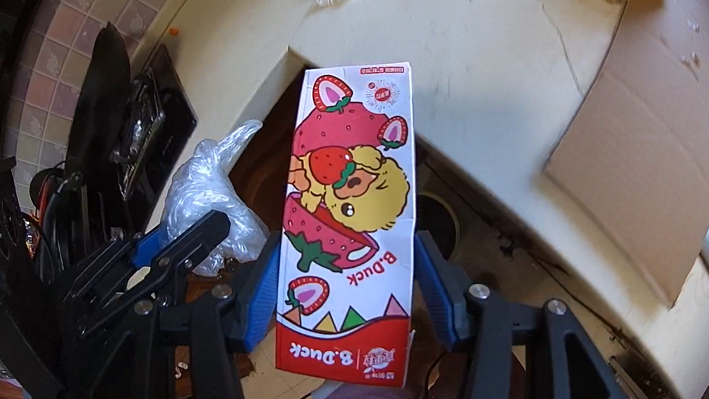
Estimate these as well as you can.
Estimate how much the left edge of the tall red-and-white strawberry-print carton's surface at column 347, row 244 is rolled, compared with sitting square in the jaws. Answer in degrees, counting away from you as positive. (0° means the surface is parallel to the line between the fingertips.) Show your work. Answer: Normal (right, down, forward): (-0.19, -0.23, -0.95)
Line between the fingertips: (1.00, 0.00, 0.02)
Result: 12
